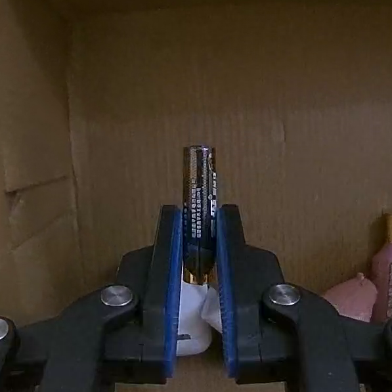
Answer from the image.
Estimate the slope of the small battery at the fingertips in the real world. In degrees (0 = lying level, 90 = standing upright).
13 degrees

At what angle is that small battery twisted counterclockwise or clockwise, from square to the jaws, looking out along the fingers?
1 degree clockwise

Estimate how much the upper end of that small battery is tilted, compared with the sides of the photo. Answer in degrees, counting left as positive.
-1

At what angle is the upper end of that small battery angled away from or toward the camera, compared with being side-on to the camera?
0 degrees

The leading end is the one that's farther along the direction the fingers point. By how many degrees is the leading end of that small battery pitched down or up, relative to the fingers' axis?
60 degrees up

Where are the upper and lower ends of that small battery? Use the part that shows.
<201, 145> and <198, 284>

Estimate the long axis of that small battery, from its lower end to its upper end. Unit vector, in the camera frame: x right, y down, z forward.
(0.02, -1.00, 0.05)

